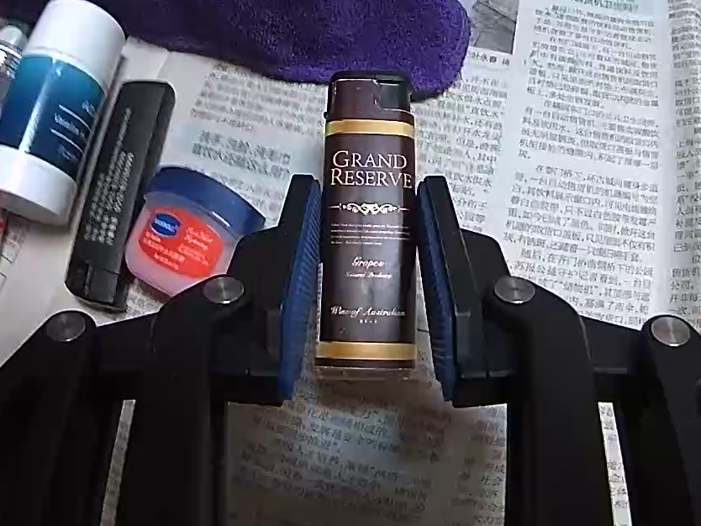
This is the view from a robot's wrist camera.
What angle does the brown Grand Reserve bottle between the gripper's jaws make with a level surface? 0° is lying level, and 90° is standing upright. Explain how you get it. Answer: Ends: upper (372, 72); lower (363, 376)
Axis, lower to upper (right, down, forward): [0.04, -0.98, 0.17]
Up: [-0.10, -0.22, -0.97]
Result: 3 degrees
